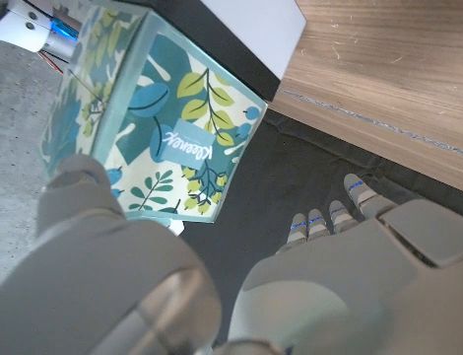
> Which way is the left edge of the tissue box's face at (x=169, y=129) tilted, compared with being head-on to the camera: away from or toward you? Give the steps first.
Normal (right, down, forward): x=0.57, y=0.42, z=-0.70
Result: Toward.
